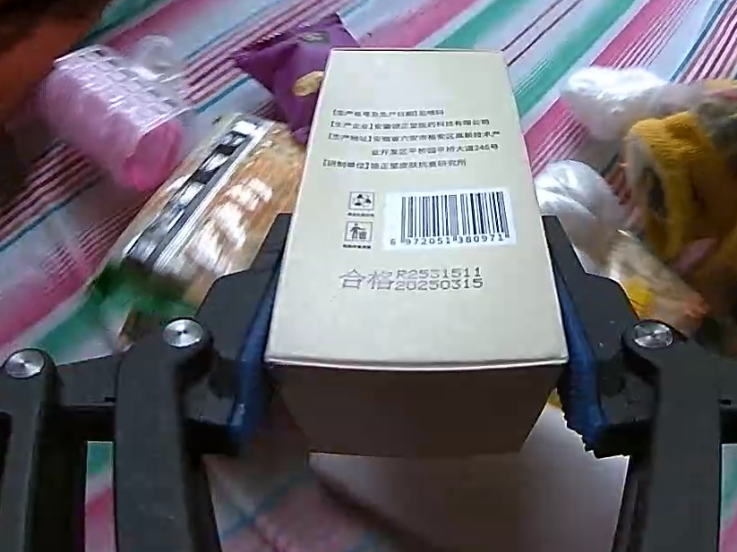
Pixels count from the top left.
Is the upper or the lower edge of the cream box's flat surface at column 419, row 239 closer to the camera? lower
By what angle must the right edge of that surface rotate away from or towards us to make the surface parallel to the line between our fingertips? turn it 1° away from us
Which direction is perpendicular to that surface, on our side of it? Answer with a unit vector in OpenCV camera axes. (-0.06, -0.52, -0.85)
